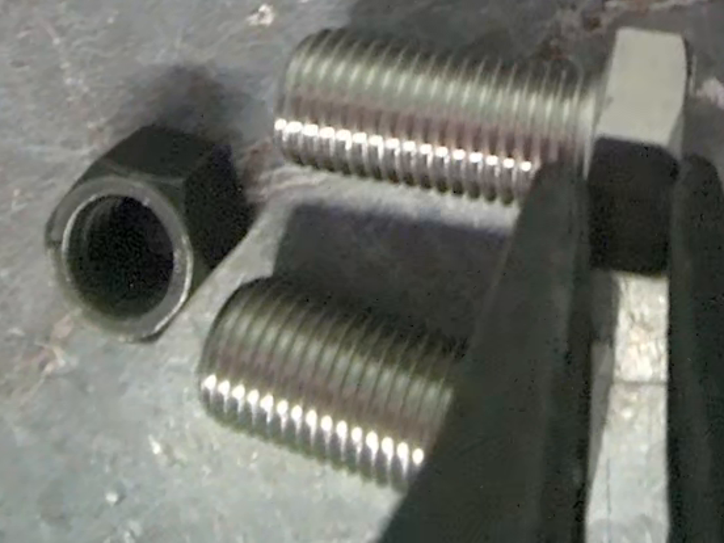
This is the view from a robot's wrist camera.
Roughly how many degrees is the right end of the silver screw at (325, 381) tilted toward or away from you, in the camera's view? Toward by 19 degrees.
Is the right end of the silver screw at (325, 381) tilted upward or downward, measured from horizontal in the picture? Down.
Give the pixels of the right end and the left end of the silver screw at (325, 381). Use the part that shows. (441, 426) and (207, 336)
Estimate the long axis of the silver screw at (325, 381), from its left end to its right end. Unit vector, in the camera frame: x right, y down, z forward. [0.89, 0.32, -0.33]
